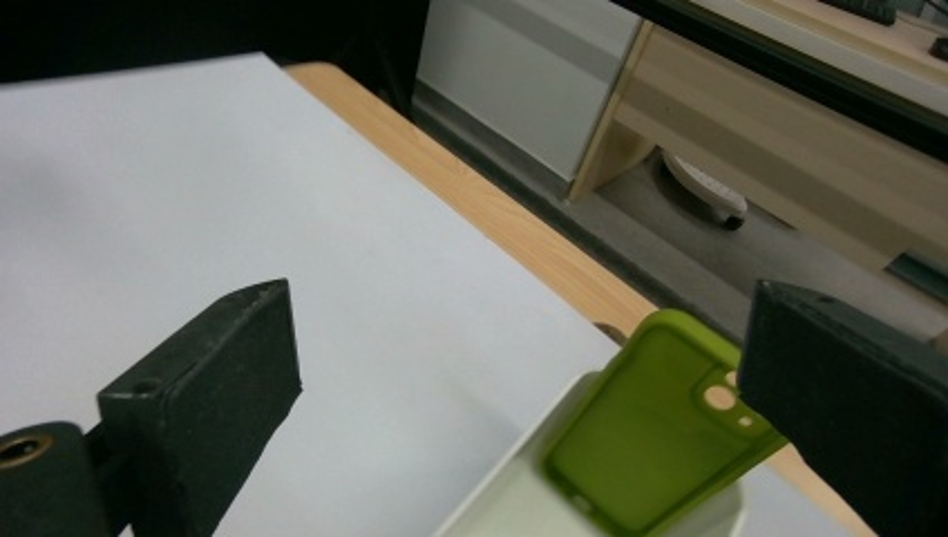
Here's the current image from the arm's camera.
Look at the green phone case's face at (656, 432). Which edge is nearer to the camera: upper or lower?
upper
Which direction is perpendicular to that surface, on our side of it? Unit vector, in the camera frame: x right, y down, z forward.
(-0.57, 0.39, -0.72)
